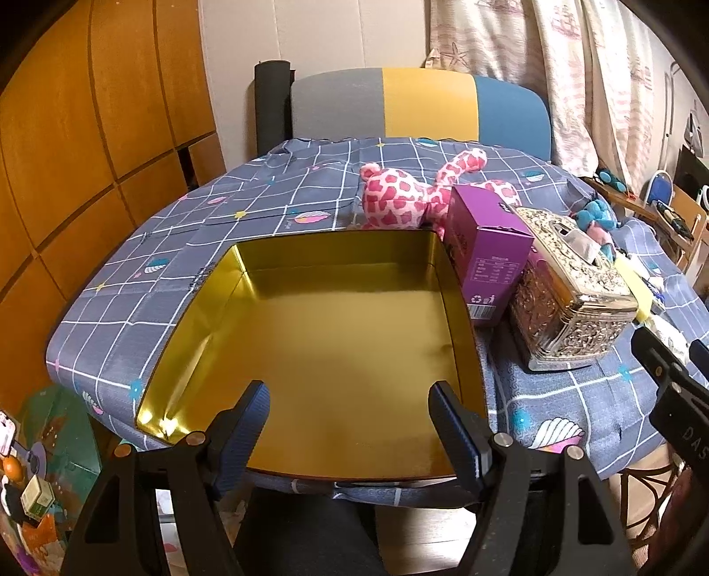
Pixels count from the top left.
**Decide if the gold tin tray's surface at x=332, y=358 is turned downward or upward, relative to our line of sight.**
upward

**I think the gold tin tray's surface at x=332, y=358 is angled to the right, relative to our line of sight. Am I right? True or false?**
false

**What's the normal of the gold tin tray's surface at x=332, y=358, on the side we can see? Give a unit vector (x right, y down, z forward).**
x=-0.08, y=-0.74, z=-0.66

